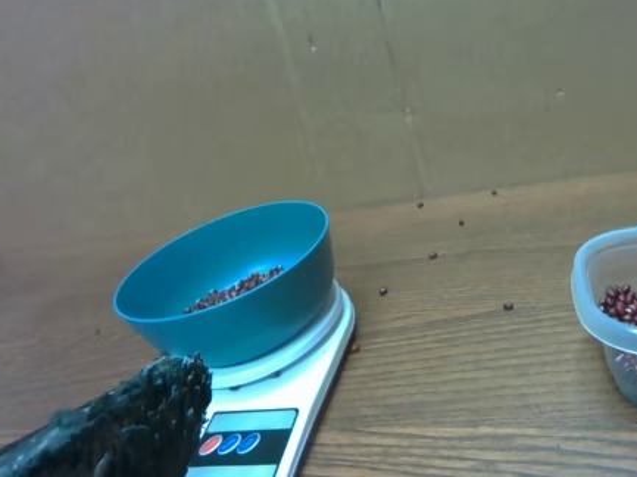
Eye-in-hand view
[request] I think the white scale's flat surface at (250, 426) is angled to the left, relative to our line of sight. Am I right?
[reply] Yes
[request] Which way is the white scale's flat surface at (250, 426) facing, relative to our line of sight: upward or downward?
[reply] Up
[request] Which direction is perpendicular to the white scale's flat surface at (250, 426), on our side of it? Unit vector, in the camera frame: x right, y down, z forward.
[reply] (-0.32, -0.81, -0.48)
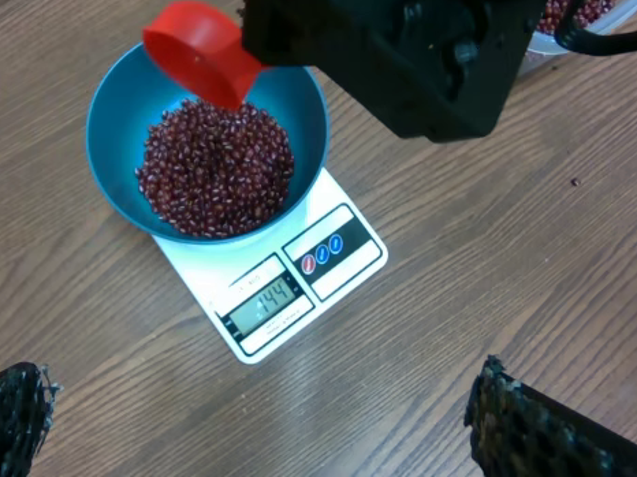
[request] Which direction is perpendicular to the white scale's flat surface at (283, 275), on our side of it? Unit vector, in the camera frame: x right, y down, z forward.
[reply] (0.19, -0.16, -0.97)
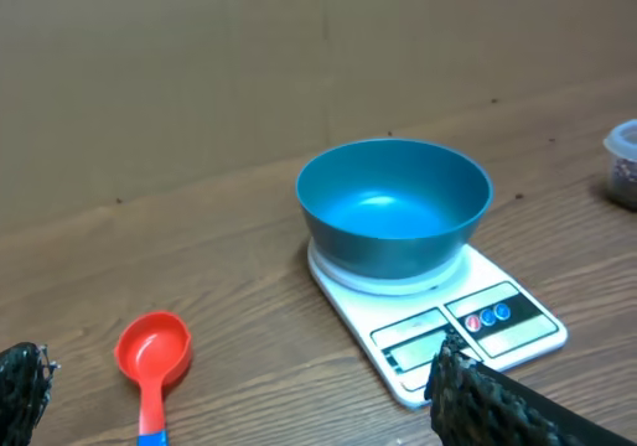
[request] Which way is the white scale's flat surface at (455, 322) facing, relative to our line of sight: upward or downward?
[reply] Up
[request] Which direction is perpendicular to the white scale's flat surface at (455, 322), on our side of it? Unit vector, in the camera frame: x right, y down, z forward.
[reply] (0.02, -0.74, -0.67)
